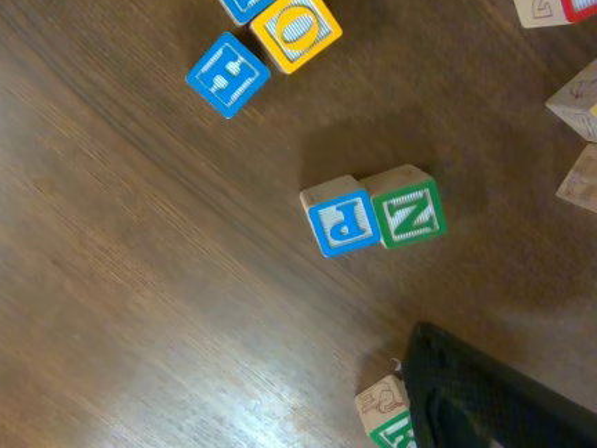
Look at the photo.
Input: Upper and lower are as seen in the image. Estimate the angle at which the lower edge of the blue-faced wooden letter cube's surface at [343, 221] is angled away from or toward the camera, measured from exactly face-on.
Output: 21° away
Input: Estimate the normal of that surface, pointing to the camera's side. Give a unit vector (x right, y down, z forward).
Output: x=0.11, y=0.35, z=-0.93
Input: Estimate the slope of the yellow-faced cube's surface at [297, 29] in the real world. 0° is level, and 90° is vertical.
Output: 5°
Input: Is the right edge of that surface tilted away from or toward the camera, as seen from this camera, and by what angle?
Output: 8° away
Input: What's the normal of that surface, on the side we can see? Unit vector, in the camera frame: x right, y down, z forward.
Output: x=0.13, y=0.43, z=-0.89
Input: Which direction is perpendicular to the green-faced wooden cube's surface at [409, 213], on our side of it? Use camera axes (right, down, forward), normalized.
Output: x=0.09, y=0.34, z=-0.94
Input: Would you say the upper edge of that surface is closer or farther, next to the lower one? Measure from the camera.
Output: Closer
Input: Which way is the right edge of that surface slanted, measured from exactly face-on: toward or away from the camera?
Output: Away
